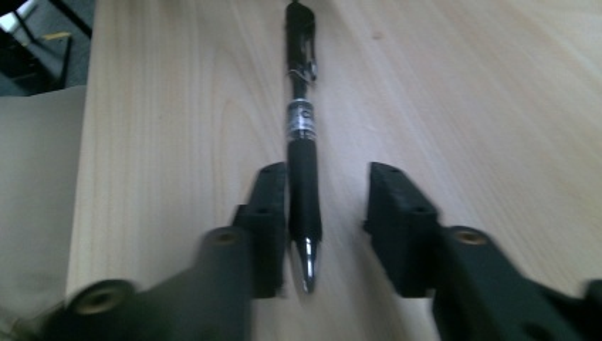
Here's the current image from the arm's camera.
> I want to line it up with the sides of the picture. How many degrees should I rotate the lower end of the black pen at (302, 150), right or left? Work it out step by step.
Ends: lower (307, 292); upper (297, 1)
Result: Turn it 2° left.
